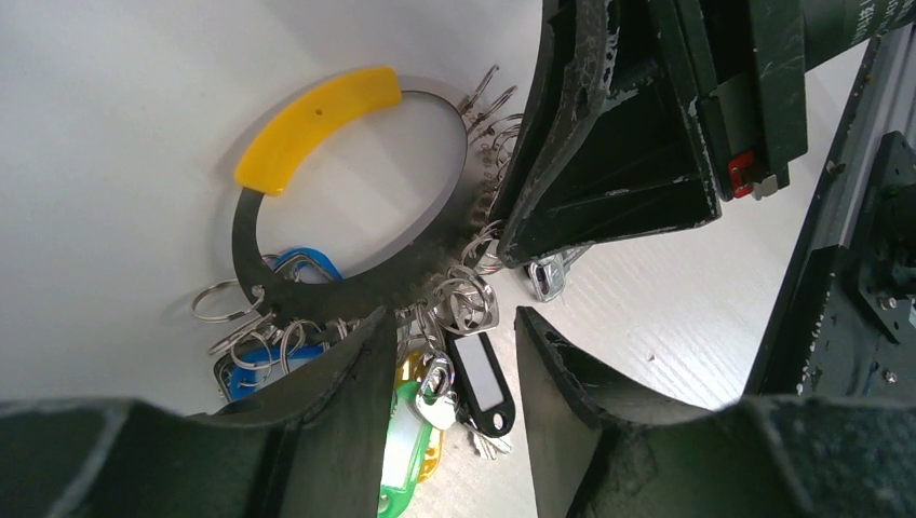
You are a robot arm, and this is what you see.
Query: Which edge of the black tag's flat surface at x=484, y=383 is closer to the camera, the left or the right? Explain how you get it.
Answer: Normal (right, down, forward): (0.51, -0.25, -0.82)
Result: left
